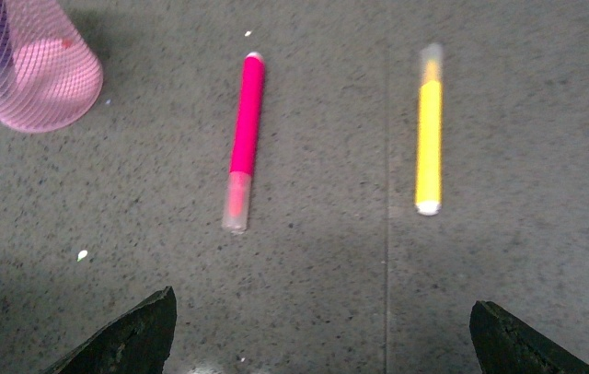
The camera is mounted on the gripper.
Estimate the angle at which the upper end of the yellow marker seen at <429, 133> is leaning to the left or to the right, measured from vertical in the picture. To the right by 2°.
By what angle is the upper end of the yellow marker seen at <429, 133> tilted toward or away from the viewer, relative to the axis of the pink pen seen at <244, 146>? Away from the viewer by 3°.
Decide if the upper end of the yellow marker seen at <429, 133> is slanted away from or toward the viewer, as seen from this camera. Away from the viewer.
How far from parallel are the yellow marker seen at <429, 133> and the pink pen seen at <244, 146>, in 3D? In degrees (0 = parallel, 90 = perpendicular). 6°.
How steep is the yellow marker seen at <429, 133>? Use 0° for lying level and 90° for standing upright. 2°.
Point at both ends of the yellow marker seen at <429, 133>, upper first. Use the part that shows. <432, 44> and <426, 215>
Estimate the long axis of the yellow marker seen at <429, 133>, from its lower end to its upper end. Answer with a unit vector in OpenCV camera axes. (0.16, -0.88, 0.44)
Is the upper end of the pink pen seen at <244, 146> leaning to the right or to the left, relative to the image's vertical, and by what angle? To the right by 7°.
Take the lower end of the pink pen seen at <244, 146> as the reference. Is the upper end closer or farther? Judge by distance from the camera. Farther.
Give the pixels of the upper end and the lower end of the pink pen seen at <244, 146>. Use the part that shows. <257, 52> and <233, 232>
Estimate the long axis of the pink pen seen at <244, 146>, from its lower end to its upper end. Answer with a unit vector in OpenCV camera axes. (0.07, -0.90, 0.42)
